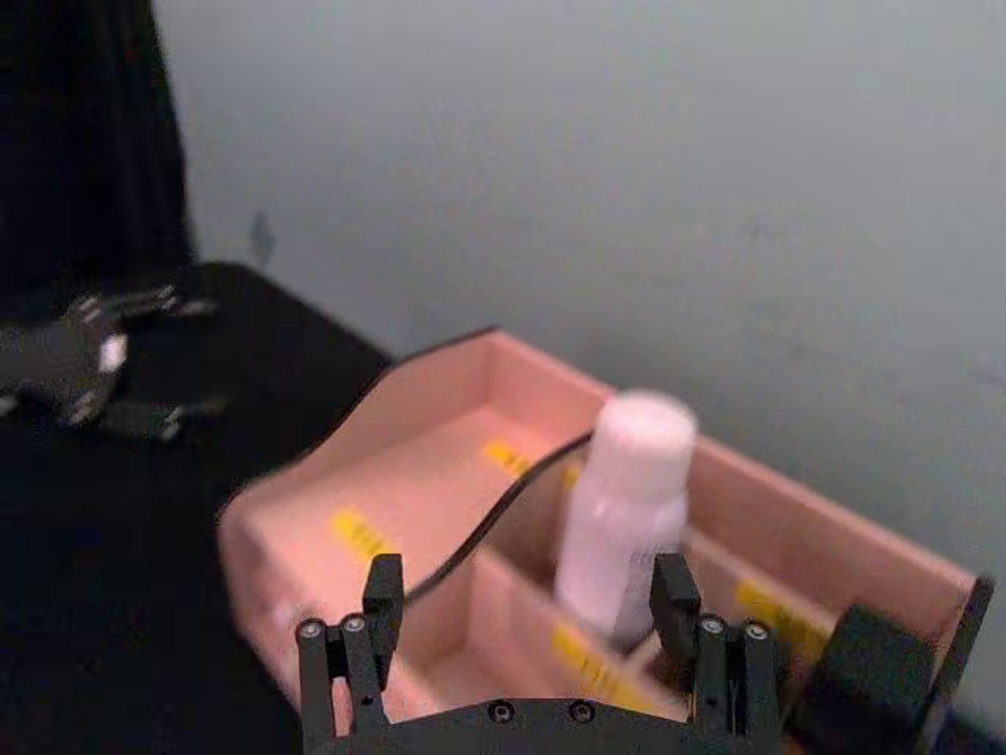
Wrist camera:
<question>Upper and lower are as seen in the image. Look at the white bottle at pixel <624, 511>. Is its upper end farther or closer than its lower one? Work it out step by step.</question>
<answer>Ends: upper <660, 394>; lower <585, 634>
Axis, lower to upper (right, down, forward): x=0.17, y=-0.90, z=-0.40
Result: closer</answer>
